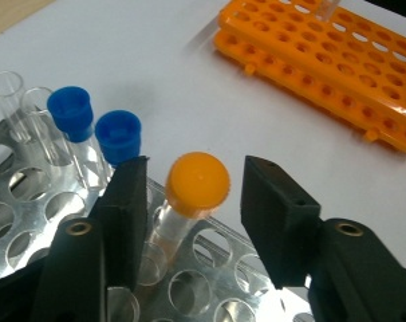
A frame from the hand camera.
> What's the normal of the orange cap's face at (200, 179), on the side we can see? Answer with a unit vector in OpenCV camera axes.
(0.21, -0.44, -0.87)
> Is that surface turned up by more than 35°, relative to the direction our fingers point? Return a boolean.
True
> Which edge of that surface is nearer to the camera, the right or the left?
Left.
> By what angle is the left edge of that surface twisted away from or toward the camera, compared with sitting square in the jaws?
Toward by 6°.
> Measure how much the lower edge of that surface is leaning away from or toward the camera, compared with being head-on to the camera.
Toward by 23°.
